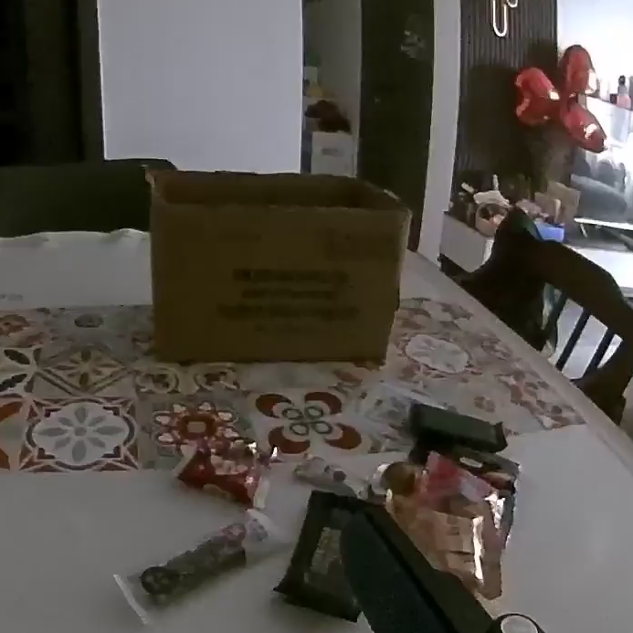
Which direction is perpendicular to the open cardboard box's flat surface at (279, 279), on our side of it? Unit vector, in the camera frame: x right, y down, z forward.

[0.26, 0.45, -0.86]

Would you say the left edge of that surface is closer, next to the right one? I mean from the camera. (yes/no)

Yes

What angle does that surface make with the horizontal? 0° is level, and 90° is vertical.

88 degrees

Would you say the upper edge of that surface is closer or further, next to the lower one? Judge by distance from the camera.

Closer

